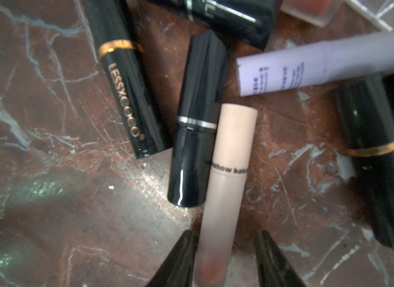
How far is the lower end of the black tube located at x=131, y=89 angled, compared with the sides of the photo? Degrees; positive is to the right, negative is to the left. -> 20
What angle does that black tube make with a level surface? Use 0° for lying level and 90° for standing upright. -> 0 degrees
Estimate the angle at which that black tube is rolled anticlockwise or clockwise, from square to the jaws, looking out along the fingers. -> 21 degrees anticlockwise
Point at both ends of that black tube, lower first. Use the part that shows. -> x=155, y=153 and x=99, y=0
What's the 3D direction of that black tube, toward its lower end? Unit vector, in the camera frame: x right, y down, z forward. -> (0.34, 0.94, 0.03)
